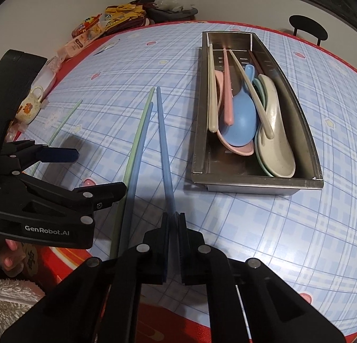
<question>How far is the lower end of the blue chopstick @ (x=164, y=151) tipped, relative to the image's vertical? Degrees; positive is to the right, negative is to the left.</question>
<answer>6</answer>
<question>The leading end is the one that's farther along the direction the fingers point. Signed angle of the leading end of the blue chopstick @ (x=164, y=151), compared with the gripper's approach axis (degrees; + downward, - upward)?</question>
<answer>-51</answer>
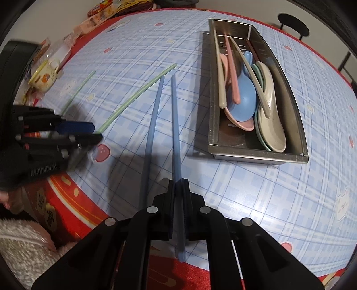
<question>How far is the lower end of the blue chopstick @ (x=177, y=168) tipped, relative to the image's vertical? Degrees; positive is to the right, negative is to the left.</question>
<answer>3</answer>
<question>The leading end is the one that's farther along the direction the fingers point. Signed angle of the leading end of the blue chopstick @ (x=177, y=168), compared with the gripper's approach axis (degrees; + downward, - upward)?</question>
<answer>-56</answer>
